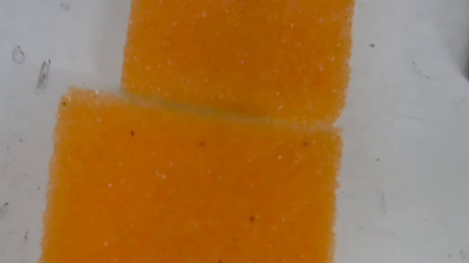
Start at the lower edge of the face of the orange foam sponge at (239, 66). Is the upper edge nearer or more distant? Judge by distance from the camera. more distant
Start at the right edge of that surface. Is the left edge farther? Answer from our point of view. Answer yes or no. no
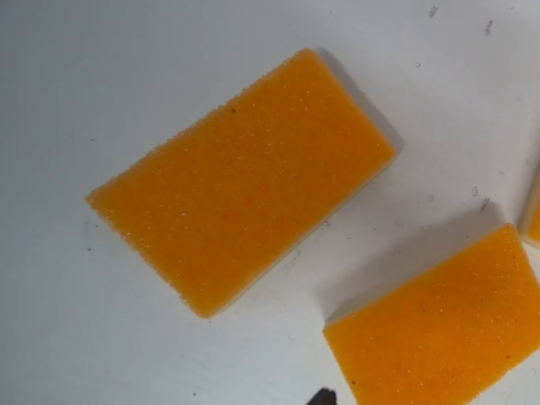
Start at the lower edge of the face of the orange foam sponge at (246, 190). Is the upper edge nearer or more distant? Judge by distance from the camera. more distant
